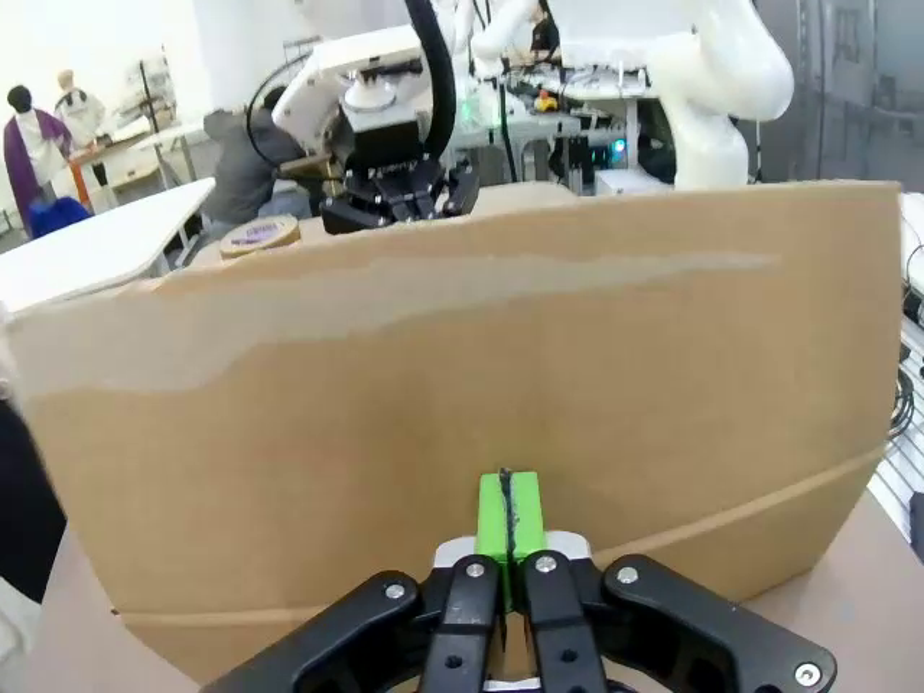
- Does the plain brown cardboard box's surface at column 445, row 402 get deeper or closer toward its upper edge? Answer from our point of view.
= Closer.
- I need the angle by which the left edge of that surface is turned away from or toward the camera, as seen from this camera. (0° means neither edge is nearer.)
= Toward the camera by 7°.
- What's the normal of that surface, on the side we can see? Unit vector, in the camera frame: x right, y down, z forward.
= x=0.14, y=0.34, z=-0.93
